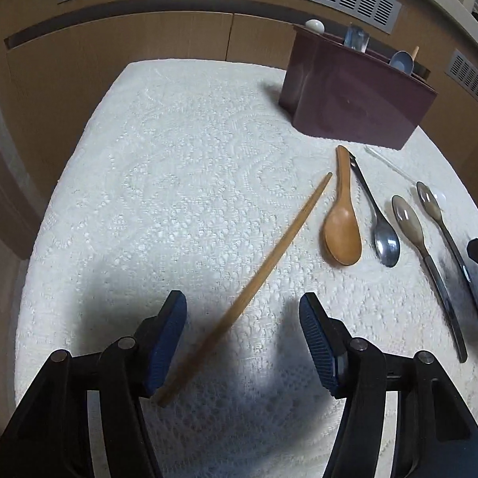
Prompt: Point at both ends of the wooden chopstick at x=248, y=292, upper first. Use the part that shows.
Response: x=331, y=172 and x=158, y=404

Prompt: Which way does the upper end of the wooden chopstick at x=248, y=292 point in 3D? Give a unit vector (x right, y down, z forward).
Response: [0.57, -0.65, 0.50]

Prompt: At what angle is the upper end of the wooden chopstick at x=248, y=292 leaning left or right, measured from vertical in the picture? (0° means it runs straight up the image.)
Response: 37° right

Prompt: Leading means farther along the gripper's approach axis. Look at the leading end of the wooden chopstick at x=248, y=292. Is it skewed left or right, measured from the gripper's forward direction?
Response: right

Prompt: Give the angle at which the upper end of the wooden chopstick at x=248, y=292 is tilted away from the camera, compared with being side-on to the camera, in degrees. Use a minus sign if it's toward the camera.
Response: 32

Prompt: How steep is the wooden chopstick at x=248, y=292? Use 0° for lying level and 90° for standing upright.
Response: 0°

